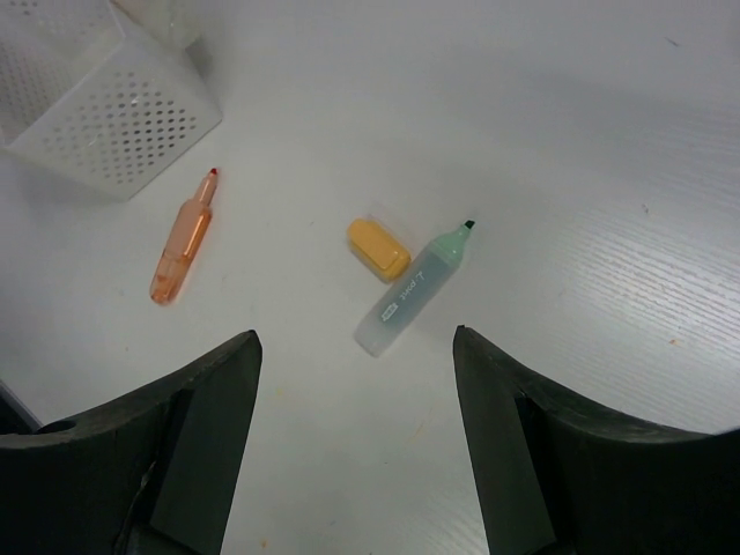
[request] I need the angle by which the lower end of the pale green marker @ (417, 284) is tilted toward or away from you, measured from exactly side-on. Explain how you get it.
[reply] Ends: lower (363, 347); upper (472, 221)
Axis, upper to lower (right, down, forward): (-0.65, 0.76, 0.08)
Result: away by 1°
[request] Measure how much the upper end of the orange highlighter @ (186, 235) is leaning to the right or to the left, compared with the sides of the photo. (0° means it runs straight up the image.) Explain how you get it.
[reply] Ends: upper (215, 168); lower (157, 303)
Result: right by 23°
